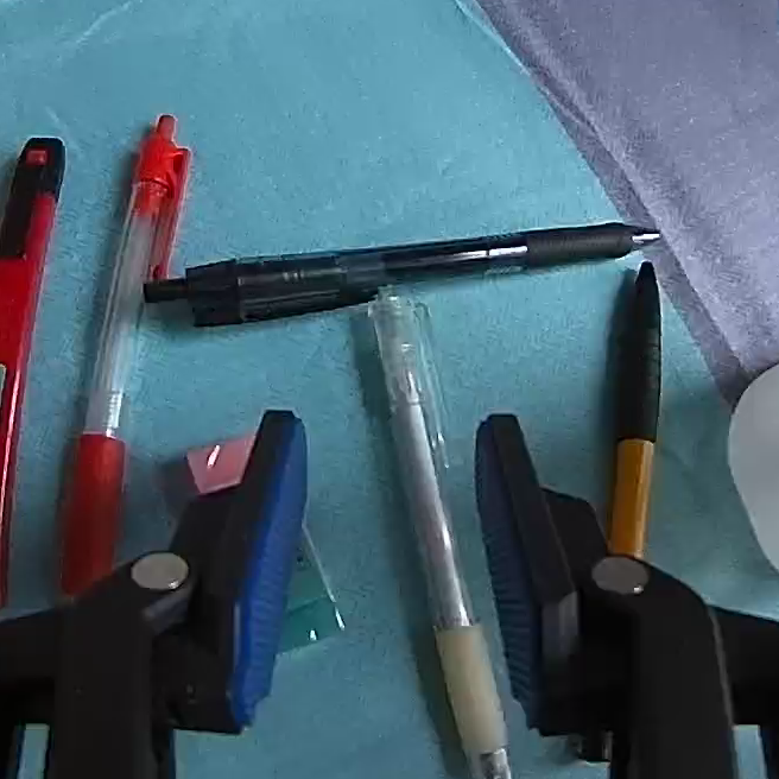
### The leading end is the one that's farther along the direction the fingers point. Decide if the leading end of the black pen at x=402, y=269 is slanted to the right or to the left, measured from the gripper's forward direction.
To the right.

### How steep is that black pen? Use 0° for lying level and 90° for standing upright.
5°.

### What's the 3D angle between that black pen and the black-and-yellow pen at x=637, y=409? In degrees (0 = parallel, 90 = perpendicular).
63°.

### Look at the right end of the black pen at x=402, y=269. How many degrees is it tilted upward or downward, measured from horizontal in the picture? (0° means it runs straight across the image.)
Upward by 9°.

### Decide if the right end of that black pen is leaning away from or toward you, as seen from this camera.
Away from me.

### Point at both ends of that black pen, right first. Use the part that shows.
x=659, y=230 and x=145, y=307

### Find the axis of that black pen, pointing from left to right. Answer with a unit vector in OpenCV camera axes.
x=0.94, y=-0.19, z=0.29

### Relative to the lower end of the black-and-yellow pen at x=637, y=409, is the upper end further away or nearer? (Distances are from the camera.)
Further away.

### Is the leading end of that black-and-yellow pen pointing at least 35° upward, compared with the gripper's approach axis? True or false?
True.

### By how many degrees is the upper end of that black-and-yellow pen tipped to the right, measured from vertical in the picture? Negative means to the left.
4

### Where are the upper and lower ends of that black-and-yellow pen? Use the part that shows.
x=643, y=261 and x=624, y=556

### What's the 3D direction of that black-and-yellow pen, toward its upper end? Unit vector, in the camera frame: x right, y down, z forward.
x=0.19, y=-0.92, z=0.34

